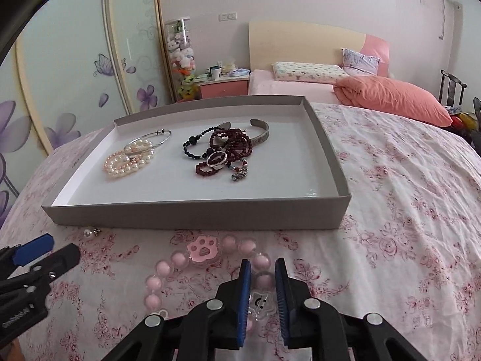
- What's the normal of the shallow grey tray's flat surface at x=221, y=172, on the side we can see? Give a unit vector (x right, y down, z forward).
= x=-0.11, y=-0.73, z=-0.68
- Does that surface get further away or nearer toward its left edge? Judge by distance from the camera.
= Further away
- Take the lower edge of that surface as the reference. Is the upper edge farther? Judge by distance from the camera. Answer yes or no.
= Yes
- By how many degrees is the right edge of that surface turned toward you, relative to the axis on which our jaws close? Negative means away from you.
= 2
